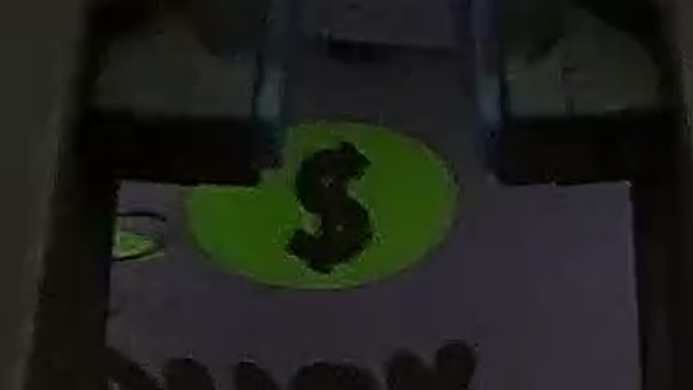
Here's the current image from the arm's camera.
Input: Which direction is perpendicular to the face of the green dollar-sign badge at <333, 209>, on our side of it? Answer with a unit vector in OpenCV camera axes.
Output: x=0.14, y=0.12, z=-0.98
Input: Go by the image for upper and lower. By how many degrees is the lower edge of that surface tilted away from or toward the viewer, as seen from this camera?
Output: 8 degrees away.
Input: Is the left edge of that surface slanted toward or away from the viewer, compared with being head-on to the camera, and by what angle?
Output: 8 degrees toward.
